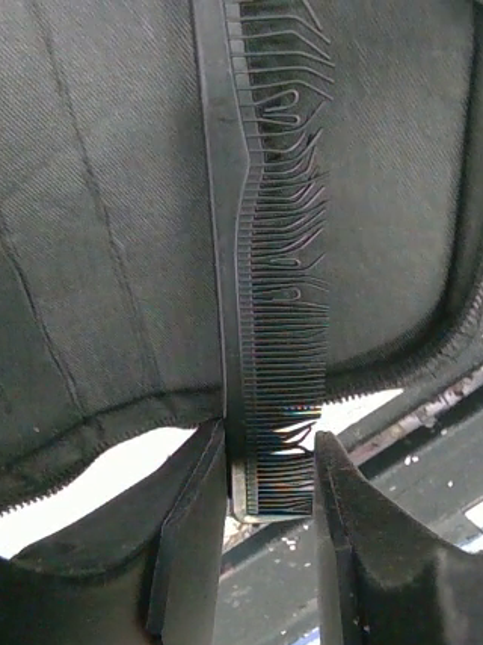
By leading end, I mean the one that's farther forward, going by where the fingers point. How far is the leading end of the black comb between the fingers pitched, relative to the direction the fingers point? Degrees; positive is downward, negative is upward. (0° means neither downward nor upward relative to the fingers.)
-64
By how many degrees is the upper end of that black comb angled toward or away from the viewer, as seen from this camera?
18 deg toward
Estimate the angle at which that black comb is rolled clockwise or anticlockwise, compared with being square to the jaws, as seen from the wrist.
0 deg
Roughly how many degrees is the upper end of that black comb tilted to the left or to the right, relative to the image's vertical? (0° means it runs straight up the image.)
1 deg left
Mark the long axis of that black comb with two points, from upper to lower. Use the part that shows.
(267, 0) and (273, 521)
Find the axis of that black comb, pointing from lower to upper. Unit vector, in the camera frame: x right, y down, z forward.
x=-0.03, y=-0.94, z=-0.33
